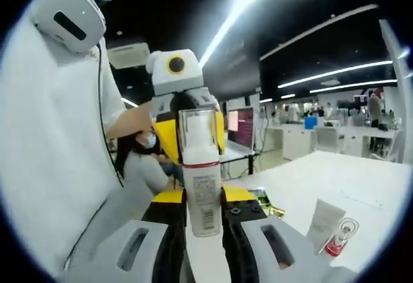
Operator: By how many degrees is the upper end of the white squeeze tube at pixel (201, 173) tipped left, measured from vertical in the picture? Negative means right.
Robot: 6
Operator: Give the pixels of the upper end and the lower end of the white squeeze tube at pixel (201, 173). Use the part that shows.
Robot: (195, 109) and (208, 236)
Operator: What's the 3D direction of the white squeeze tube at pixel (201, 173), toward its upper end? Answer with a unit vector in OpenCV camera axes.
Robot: (-0.09, -1.00, -0.04)
